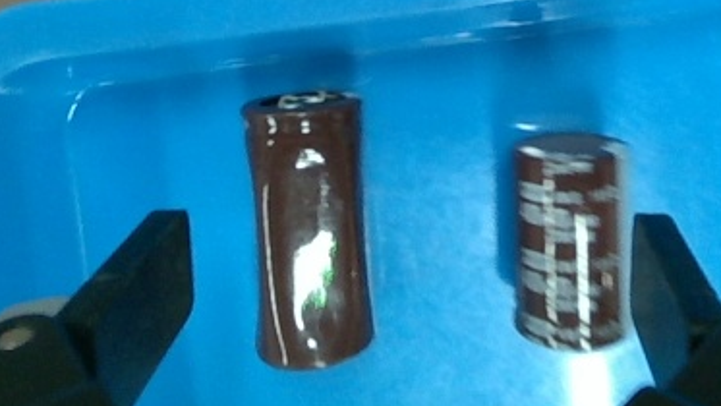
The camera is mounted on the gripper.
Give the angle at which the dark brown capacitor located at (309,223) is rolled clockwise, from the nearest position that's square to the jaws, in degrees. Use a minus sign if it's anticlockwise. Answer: -1
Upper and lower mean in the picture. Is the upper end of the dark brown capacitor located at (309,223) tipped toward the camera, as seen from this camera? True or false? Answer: True
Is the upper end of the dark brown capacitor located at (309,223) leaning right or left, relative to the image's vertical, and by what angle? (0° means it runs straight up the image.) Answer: Left by 2 degrees
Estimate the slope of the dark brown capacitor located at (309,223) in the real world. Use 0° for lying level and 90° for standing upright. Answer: 2 degrees
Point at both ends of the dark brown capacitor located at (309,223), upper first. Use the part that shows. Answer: (304,92) and (315,368)
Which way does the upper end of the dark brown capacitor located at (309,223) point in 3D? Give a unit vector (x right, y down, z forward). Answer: x=-0.06, y=-0.96, z=-0.26
